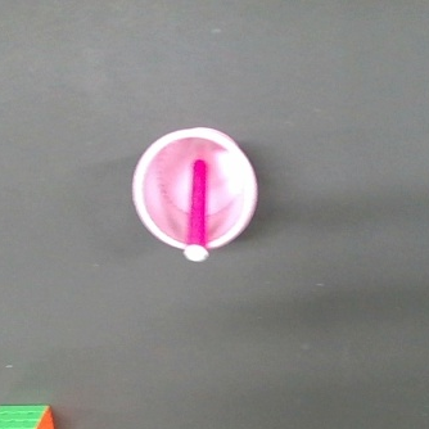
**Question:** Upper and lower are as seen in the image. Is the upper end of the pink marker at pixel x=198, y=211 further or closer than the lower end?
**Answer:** further

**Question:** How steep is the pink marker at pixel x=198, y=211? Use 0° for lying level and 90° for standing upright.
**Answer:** 59 degrees

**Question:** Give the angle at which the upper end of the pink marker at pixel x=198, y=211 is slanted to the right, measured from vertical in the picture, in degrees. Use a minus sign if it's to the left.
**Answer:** 3

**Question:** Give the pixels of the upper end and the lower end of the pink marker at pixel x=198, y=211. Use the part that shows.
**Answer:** x=200, y=159 and x=196, y=261

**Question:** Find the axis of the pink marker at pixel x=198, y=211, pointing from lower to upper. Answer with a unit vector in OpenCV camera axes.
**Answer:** x=0.01, y=-0.68, z=0.73

